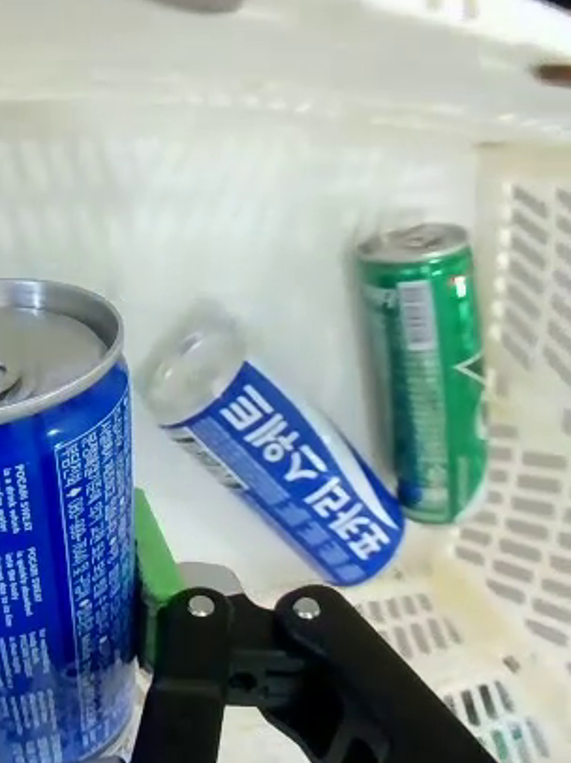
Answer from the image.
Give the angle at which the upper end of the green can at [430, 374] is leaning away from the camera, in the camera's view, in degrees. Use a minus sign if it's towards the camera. -23
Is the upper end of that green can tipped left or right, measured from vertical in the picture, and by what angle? 6 degrees left
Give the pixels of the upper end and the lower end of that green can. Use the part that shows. [408, 225] and [439, 524]
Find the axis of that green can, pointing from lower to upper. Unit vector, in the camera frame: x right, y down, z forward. [-0.18, -0.92, -0.35]
